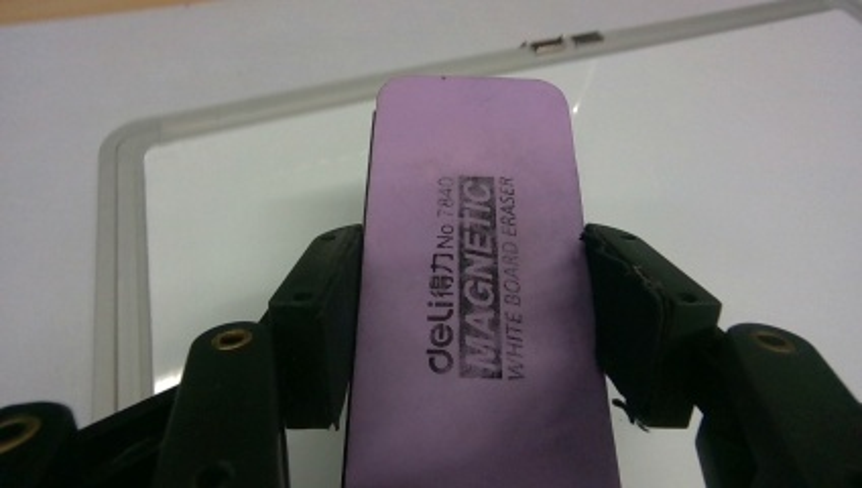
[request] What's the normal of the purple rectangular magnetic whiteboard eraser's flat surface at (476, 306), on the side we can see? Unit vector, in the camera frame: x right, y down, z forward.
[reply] [0.03, -0.42, -0.91]
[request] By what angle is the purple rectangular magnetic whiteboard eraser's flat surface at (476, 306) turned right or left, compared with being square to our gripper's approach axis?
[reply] 2 deg right.
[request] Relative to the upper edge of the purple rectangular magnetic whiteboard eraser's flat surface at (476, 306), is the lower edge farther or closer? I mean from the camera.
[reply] Closer.
